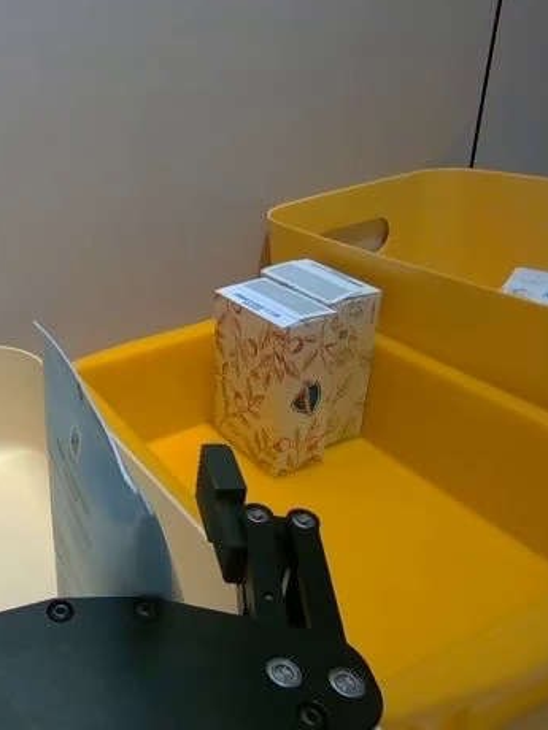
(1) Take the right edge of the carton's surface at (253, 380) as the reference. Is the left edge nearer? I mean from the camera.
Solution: no
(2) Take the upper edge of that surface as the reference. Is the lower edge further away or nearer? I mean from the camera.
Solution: further away
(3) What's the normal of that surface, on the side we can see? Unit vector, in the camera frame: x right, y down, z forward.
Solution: [-0.77, 0.27, -0.57]
